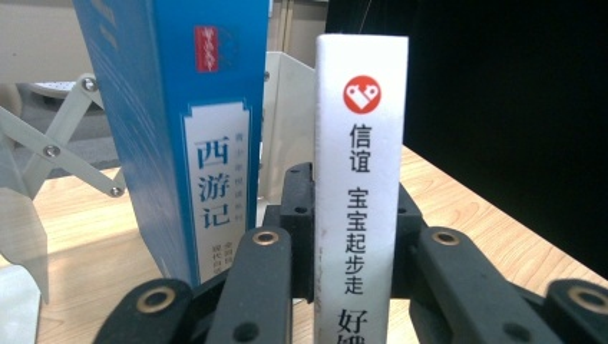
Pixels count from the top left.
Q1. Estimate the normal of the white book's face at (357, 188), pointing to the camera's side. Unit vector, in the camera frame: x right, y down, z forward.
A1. [-0.03, 0.25, -0.97]

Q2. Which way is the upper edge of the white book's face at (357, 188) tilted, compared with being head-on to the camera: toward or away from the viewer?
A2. Toward

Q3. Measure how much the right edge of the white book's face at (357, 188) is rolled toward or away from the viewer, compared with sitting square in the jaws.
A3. 1 degree toward

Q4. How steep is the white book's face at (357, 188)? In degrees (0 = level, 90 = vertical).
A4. 70 degrees

